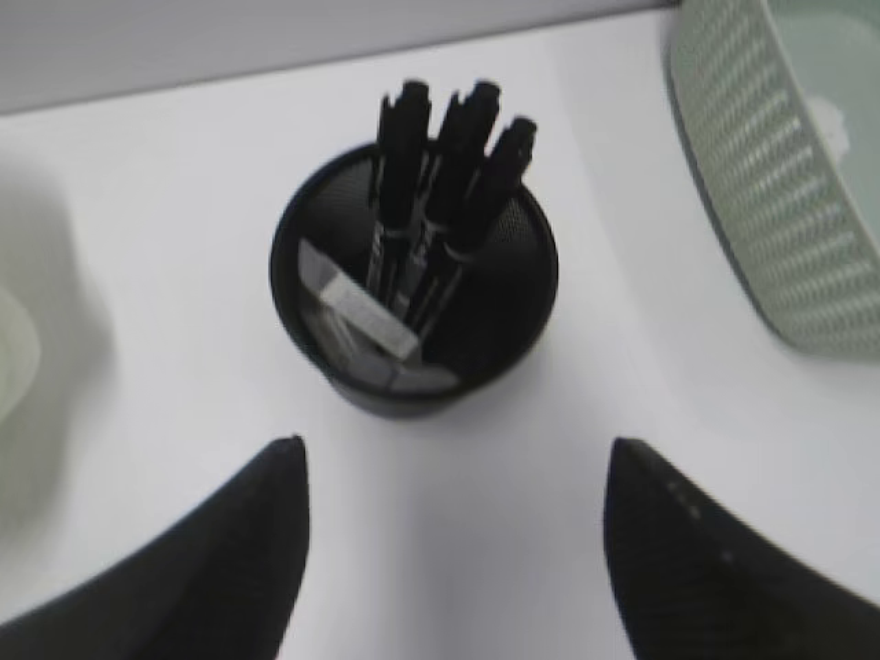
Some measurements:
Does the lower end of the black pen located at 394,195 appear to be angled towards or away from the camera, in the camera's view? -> away from the camera
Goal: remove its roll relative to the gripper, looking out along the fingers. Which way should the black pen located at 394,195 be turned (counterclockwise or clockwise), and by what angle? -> turn it 9° counterclockwise
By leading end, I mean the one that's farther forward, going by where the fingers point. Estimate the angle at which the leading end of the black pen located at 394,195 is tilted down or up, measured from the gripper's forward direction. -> 70° down
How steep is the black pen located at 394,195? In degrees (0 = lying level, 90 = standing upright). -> 55°
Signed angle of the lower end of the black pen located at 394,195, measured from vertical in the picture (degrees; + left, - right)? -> 7
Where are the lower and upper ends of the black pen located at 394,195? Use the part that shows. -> 381,305 and 409,79
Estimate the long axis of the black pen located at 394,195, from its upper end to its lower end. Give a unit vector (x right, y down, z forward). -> (-0.15, 0.72, 0.67)
